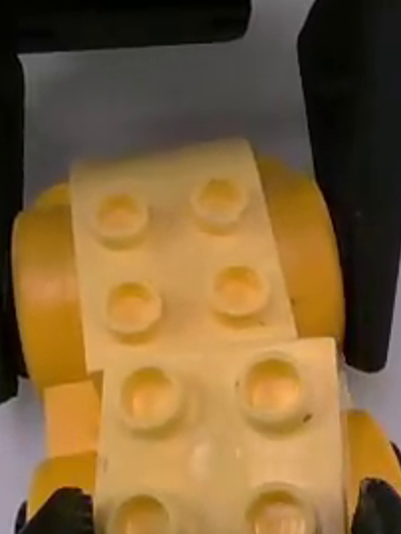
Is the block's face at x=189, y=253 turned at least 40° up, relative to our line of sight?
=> no
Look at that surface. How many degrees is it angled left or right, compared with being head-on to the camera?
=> left by 3°
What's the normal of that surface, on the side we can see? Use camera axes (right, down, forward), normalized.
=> [-0.04, -0.39, -0.92]
